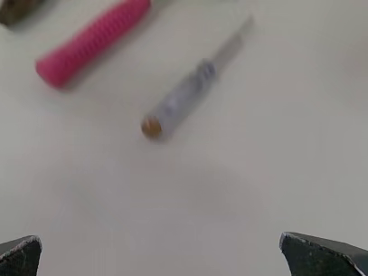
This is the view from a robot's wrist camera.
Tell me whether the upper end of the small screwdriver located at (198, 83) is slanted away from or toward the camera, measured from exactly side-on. Away.
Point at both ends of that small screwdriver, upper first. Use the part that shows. (256, 20) and (147, 137)
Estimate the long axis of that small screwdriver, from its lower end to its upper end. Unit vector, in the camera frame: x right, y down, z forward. (0.53, -0.60, 0.60)
